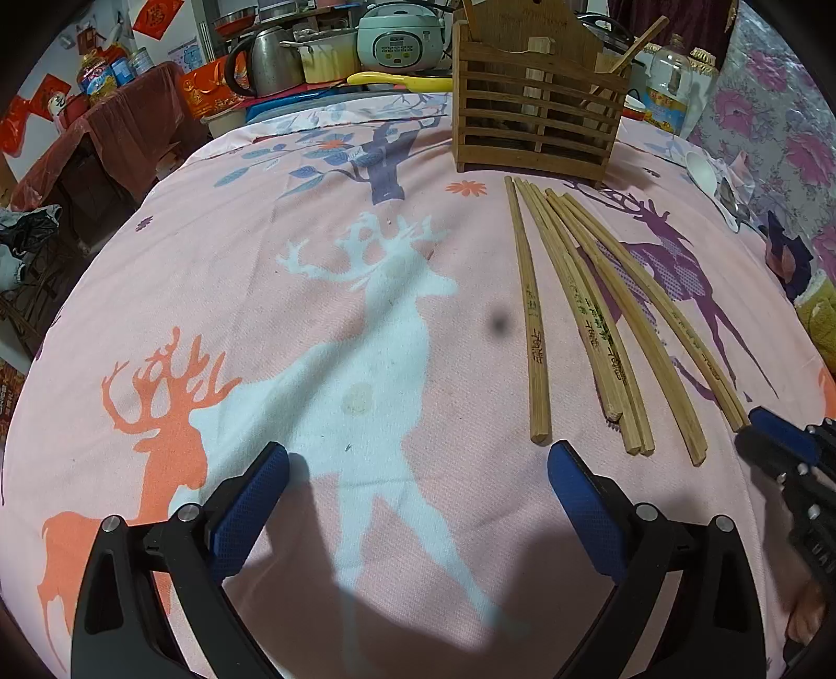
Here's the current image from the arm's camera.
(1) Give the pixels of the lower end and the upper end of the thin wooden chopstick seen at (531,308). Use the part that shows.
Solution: (542,443) and (507,176)
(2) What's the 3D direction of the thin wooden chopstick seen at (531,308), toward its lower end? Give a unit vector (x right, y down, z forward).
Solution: (-0.13, 0.80, -0.58)
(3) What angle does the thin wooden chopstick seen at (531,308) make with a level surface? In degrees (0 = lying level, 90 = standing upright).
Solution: 1 deg
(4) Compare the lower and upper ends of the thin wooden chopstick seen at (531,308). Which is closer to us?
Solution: the lower end
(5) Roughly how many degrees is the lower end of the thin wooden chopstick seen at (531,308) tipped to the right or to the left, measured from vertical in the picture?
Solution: 7 deg to the right
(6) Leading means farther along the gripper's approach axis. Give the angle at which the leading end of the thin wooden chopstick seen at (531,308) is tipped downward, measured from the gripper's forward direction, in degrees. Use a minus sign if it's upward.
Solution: -42
